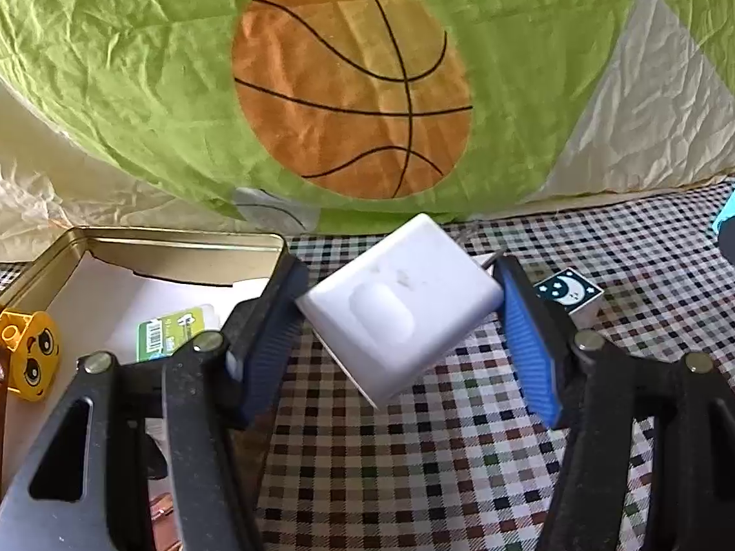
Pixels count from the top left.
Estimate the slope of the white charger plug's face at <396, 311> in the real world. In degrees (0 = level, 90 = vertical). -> 29 degrees
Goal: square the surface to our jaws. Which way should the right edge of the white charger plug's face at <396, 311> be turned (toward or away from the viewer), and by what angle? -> 0 degrees
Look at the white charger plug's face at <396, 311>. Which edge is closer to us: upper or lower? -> the lower edge
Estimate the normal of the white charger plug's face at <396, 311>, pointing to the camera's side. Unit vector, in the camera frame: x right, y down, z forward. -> [-0.05, -0.37, -0.93]
